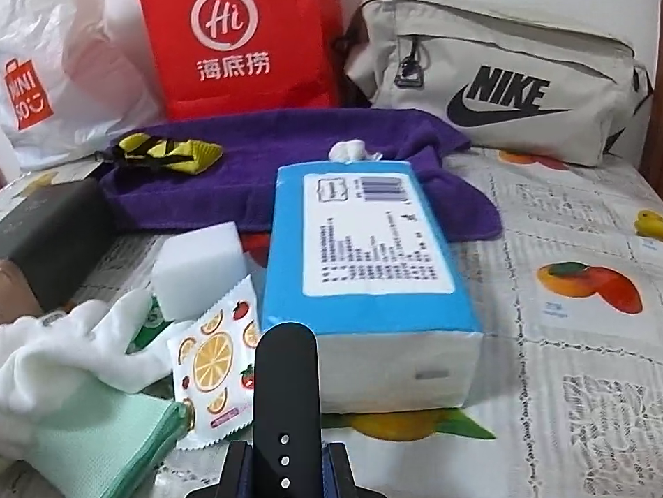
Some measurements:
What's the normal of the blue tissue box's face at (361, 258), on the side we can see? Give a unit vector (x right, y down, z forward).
[-0.03, -0.81, -0.59]
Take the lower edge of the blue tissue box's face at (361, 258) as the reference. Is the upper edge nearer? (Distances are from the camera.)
nope
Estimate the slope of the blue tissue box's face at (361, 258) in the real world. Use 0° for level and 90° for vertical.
2 degrees
